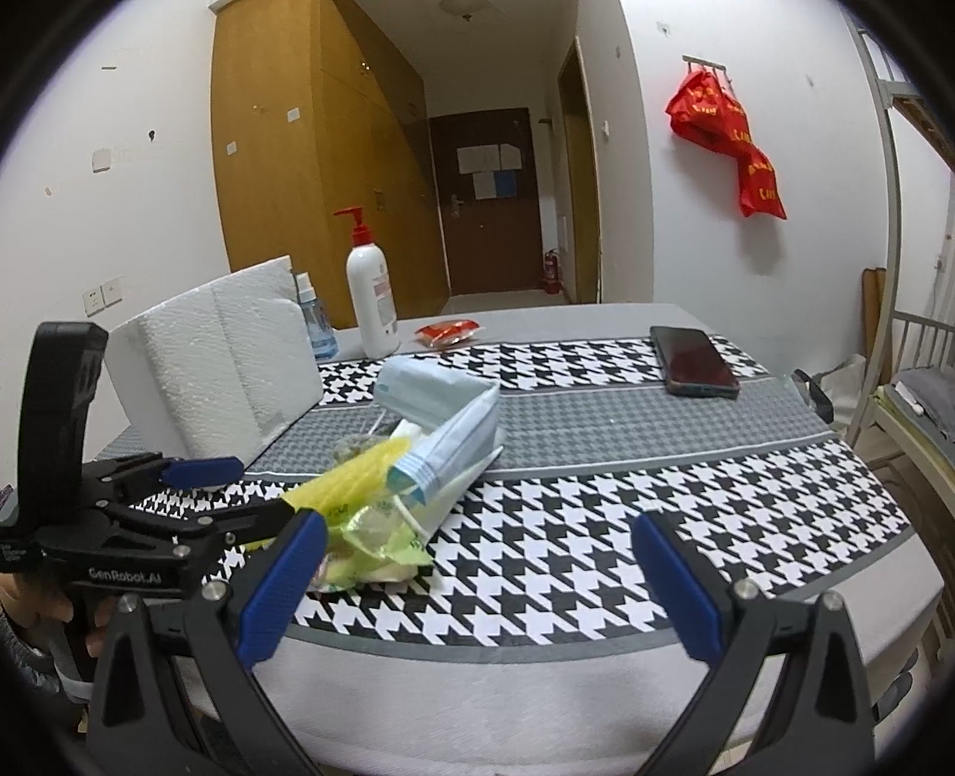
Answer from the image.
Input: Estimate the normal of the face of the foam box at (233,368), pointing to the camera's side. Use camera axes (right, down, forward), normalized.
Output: (0.95, 0.04, -0.32)
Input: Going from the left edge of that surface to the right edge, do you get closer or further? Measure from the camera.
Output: further
